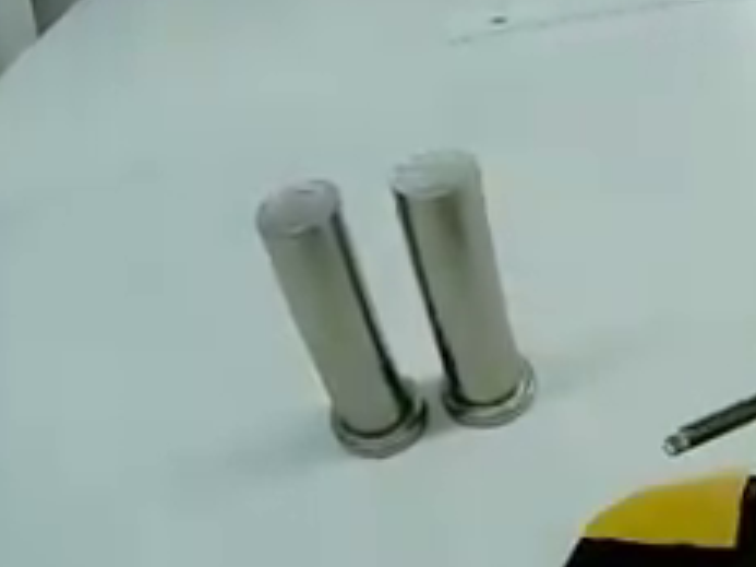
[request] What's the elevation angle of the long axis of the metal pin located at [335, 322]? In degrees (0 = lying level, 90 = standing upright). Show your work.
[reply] Ends: upper [287, 188]; lower [396, 451]
Axis, lower to upper (right, down, forward): (-0.26, -0.77, -0.58)
Up: (-0.26, -0.77, -0.58)
Result: 90°.
